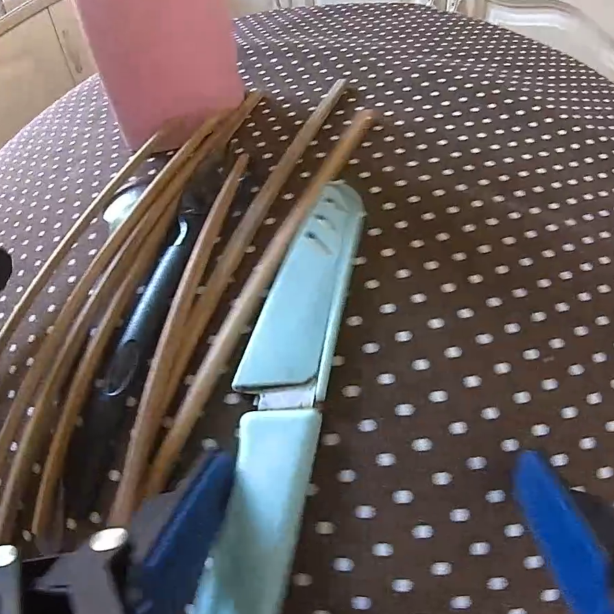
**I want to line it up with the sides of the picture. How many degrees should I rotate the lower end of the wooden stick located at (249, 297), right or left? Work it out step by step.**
Ends: lower (151, 497); upper (370, 109)
Result: turn it 30° right

